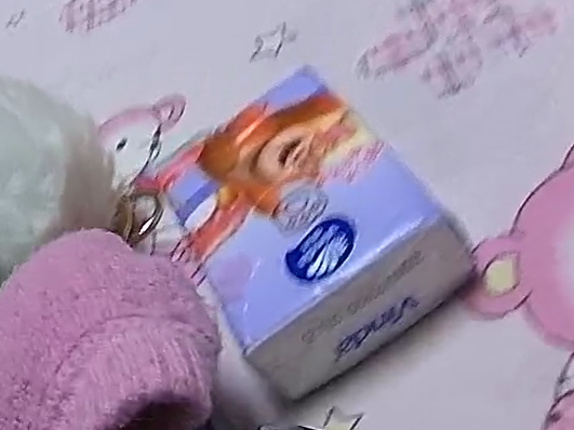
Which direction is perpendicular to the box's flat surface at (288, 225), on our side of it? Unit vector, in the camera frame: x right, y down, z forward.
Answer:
[-0.40, -0.60, -0.70]
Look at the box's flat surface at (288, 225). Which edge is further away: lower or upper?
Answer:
The upper edge.
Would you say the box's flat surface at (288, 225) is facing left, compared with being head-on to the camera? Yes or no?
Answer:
Yes.
